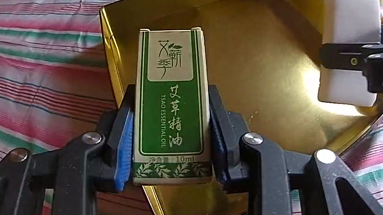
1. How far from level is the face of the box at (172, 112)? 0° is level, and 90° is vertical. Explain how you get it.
Normal (right, down, forward): [0.03, -0.26, -0.96]
Up: [-0.04, -0.47, -0.88]
Result: 14 degrees
